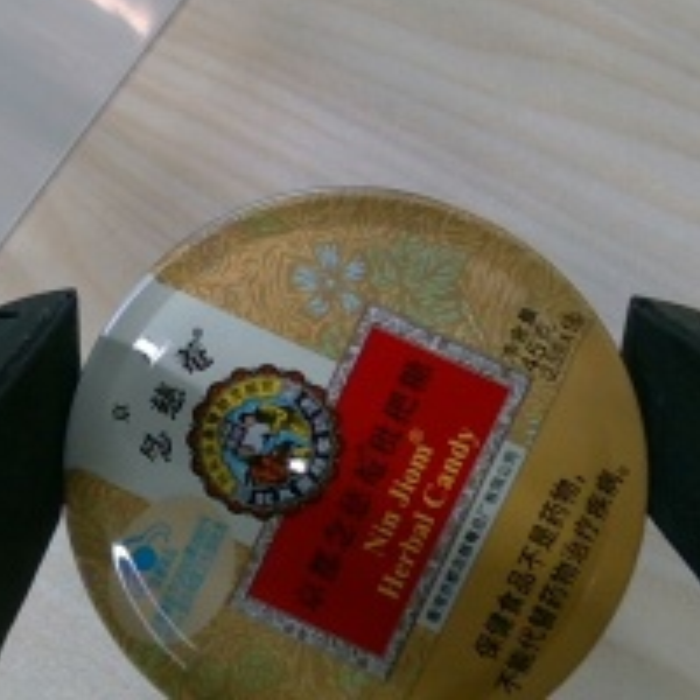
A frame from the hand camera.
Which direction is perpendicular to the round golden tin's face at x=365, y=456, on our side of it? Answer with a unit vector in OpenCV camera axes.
x=0.06, y=0.07, z=-1.00
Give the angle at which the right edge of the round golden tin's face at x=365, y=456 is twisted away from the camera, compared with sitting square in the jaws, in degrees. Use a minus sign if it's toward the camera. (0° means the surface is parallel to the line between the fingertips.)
-3
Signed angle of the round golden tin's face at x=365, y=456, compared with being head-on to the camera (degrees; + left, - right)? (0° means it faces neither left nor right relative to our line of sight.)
-5
